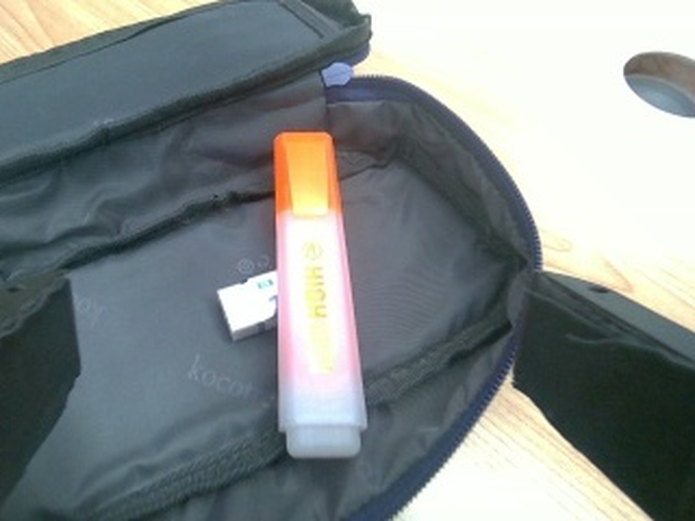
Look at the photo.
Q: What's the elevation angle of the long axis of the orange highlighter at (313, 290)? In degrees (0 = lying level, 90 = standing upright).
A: 1°
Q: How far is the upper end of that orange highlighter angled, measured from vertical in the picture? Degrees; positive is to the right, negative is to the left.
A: -3
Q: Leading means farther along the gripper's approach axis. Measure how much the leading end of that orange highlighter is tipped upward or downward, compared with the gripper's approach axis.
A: 41° up
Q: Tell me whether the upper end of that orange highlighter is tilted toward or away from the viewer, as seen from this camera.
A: away
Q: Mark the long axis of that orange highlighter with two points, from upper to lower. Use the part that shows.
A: (306, 131) and (320, 457)
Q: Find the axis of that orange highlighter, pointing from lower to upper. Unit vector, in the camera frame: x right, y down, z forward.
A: (-0.08, -0.86, 0.50)
